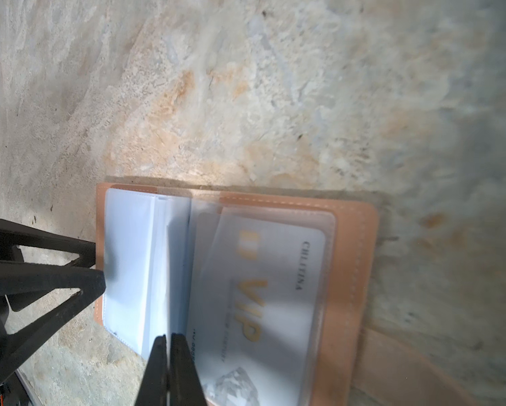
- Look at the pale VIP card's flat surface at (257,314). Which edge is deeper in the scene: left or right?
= The left edge
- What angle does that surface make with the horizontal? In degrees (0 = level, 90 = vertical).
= 2 deg
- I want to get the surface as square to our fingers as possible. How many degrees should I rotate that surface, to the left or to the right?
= Turn it to the right by 41 deg
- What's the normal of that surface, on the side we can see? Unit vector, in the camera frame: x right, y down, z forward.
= (-0.32, -0.02, -0.95)
